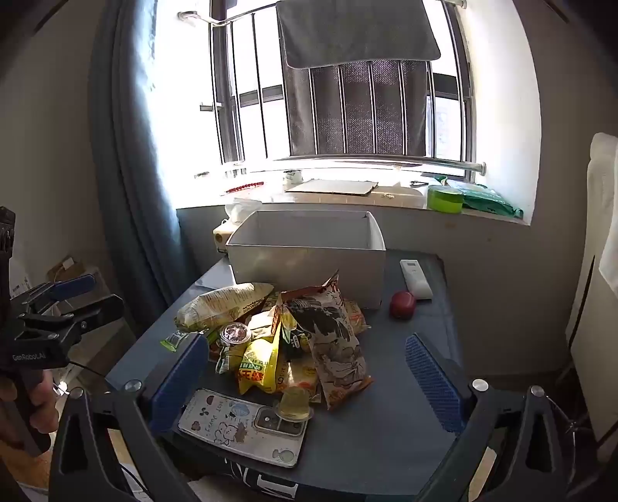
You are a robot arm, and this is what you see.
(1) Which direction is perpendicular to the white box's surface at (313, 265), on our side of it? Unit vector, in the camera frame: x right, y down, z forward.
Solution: (-0.19, 0.44, -0.88)
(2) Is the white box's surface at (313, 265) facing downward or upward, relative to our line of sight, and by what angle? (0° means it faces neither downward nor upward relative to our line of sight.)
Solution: down by 30 deg
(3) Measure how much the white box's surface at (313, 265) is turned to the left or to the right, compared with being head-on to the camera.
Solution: left by 11 deg
